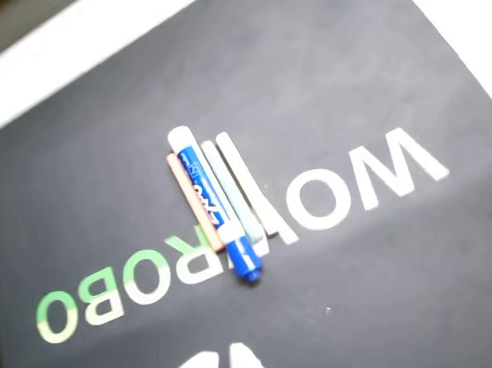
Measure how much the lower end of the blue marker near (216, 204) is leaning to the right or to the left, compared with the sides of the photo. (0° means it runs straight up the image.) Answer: 27 deg right
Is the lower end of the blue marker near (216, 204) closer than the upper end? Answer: yes
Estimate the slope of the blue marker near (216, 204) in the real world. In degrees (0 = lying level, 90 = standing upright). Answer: 0 deg
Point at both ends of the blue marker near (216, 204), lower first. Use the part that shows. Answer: (254, 280) and (176, 127)
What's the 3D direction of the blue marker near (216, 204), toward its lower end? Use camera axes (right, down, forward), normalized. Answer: [0.46, 0.83, -0.30]
